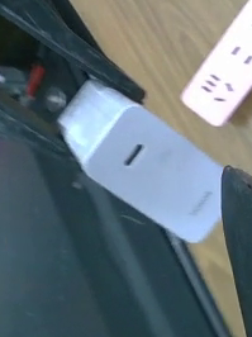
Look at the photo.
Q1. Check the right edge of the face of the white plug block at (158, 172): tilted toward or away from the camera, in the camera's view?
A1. Away from the camera.

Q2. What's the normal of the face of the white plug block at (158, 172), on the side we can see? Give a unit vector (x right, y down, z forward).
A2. [0.22, 0.26, -0.94]

